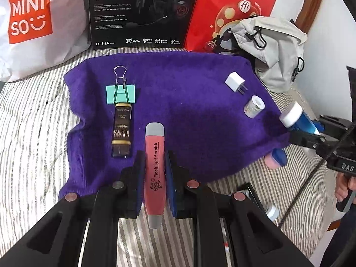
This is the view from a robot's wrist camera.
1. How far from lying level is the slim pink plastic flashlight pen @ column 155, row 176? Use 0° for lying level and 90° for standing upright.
2 deg
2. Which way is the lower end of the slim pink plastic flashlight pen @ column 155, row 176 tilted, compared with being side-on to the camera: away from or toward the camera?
toward the camera
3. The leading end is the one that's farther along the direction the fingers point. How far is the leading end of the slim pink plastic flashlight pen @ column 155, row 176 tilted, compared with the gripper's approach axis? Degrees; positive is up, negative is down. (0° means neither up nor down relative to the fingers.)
43
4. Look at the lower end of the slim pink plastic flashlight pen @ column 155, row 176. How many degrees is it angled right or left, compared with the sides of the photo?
0 deg
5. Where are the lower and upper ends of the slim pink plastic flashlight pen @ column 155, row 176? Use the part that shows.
column 155, row 229 and column 155, row 122
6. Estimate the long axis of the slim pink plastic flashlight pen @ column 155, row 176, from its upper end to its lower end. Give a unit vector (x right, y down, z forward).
(0.07, 0.91, -0.41)
